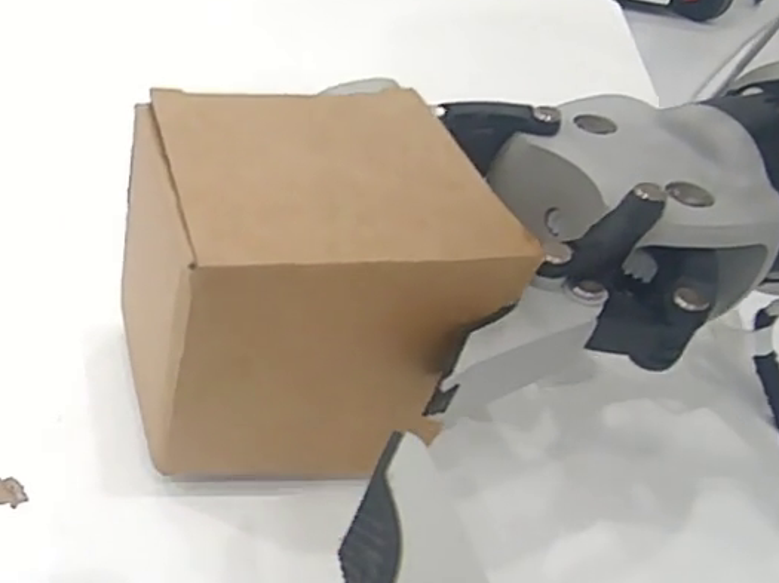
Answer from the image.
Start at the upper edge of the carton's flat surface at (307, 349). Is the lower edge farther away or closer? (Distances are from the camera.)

farther away

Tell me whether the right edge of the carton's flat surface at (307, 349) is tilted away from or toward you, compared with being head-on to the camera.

away

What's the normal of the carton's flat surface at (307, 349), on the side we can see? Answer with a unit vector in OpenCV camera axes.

(0.32, 0.65, -0.69)

